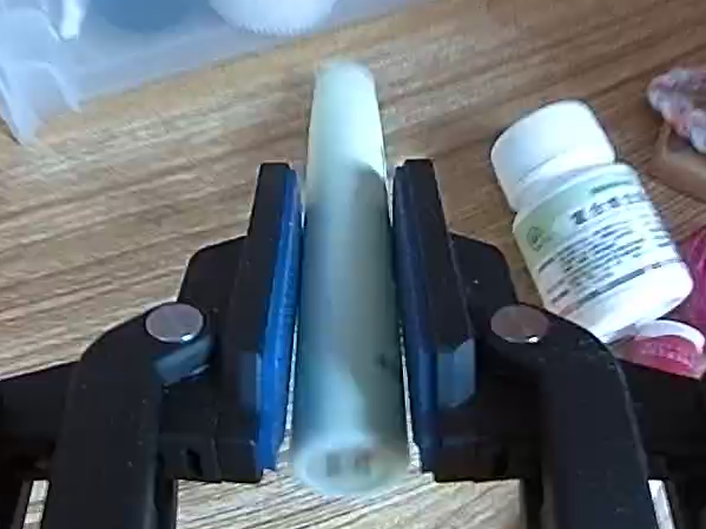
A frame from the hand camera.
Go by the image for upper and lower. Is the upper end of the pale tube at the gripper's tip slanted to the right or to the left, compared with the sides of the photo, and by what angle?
To the left by 1 deg
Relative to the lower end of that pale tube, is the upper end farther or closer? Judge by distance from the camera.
Farther
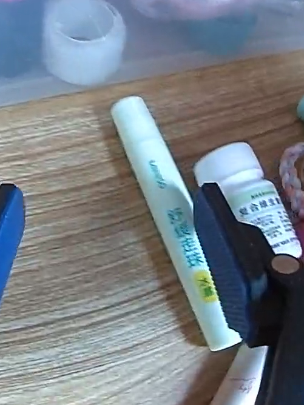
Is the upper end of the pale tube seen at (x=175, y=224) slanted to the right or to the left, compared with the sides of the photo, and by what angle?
To the left by 21 deg
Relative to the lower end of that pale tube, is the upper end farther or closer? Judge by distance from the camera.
Farther
